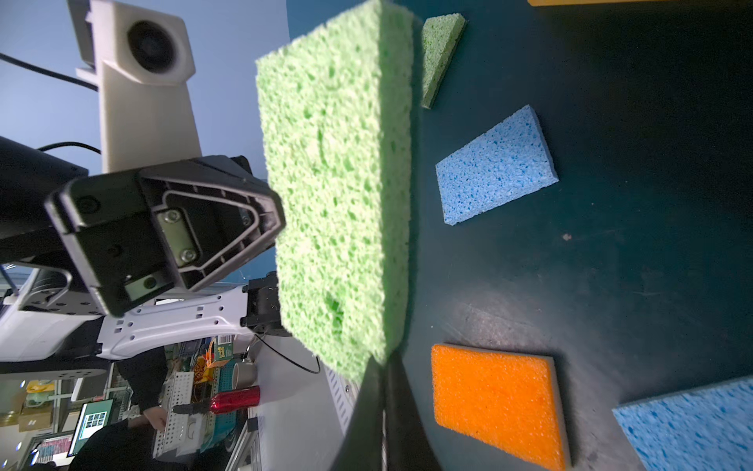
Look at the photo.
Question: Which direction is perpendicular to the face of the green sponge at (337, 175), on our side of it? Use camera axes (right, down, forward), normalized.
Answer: [-0.67, 0.24, -0.70]

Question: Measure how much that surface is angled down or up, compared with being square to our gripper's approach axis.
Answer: 12° up.

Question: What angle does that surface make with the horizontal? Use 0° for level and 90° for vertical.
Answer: 24°.

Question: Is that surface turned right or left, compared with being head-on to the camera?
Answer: Left.

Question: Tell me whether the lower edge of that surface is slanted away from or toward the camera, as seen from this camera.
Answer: Away from the camera.

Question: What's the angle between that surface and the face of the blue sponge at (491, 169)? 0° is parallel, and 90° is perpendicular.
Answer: 24°.

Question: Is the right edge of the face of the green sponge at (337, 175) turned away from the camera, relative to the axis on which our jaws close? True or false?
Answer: False.

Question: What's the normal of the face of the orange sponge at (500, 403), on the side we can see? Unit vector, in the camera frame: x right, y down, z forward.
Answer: [-0.80, -0.17, -0.58]

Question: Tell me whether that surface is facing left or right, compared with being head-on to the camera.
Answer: Left.

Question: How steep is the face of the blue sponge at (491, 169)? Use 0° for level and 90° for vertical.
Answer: 2°.

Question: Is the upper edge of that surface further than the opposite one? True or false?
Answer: True.

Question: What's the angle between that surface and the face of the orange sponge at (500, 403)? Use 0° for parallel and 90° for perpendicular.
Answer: 2°.

